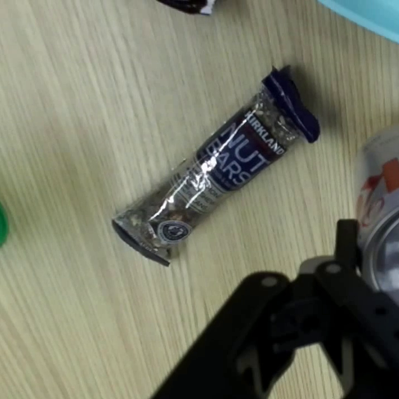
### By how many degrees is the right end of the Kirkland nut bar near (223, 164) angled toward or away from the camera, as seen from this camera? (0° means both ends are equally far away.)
26° toward.

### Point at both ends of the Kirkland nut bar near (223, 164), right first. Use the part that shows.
(308, 89) and (129, 246)

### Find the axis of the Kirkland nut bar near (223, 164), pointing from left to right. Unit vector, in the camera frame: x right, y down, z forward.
[0.64, -0.59, -0.50]

